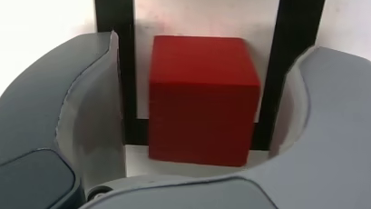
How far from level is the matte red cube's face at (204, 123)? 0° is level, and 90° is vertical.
3 degrees

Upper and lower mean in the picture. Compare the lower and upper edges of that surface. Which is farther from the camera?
lower

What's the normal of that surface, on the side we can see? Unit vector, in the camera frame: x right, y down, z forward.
x=0.01, y=0.54, z=-0.84

